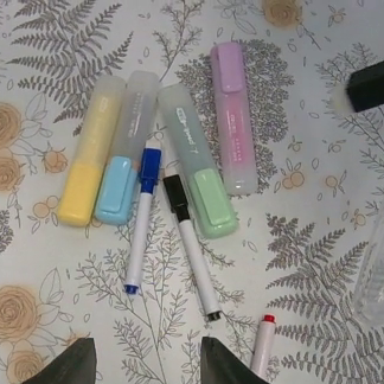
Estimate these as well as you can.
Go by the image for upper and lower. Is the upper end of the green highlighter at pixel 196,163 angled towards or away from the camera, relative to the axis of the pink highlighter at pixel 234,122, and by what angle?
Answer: 4 deg away
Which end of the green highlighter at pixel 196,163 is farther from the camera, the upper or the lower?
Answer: Upper
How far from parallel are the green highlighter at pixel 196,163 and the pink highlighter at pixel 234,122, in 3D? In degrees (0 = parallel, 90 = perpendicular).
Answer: 13 deg
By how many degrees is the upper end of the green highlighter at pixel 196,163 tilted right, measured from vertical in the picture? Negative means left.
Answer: -19
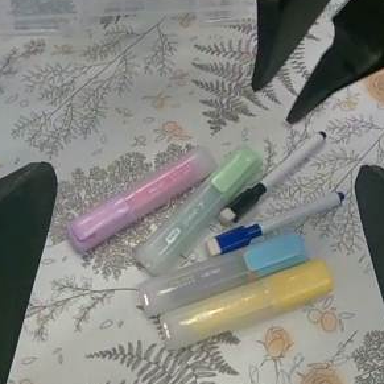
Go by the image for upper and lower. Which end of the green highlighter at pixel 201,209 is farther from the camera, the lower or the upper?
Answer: Upper
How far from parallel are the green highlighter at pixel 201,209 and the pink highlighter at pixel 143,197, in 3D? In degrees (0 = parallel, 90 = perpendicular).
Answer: 14 deg
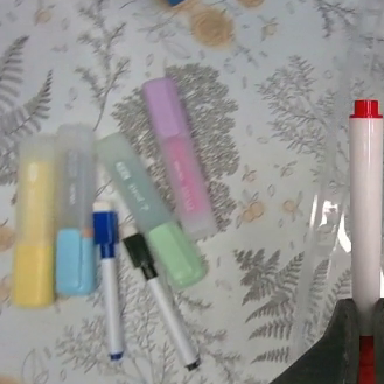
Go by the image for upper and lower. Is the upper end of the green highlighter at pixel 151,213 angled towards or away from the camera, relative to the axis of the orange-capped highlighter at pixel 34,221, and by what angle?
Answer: 8 deg away
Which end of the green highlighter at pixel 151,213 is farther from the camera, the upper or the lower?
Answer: Upper
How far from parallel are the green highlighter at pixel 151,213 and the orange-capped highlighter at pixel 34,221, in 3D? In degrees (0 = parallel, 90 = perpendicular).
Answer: 29 deg
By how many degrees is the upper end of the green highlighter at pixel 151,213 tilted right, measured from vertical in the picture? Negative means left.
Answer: -30
